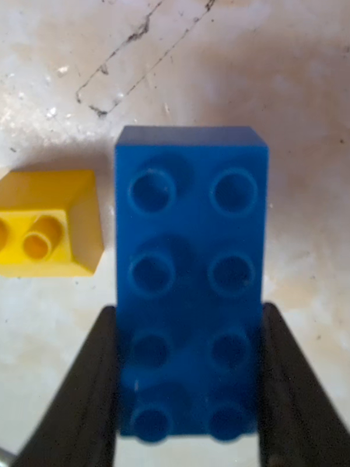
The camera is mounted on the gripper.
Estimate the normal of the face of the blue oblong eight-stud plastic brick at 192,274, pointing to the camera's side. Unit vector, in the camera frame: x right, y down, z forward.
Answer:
x=0.02, y=0.35, z=-0.94
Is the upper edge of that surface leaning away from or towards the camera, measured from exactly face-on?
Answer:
towards
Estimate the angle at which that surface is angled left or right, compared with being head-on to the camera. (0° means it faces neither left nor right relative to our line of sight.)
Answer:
4 degrees right
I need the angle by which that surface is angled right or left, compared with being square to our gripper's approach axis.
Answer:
1 degree right
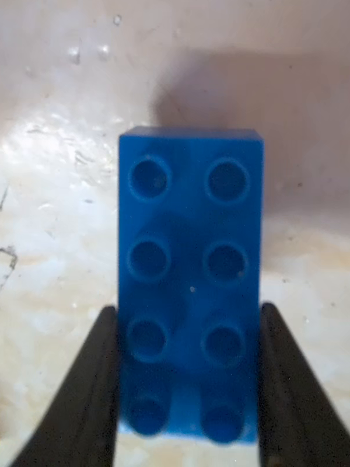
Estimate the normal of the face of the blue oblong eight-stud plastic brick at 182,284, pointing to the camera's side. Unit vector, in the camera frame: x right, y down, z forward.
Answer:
x=-0.09, y=0.32, z=-0.94
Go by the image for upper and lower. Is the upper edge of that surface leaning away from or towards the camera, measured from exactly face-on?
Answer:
towards
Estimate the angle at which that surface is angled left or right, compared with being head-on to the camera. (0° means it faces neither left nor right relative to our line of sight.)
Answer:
5 degrees left
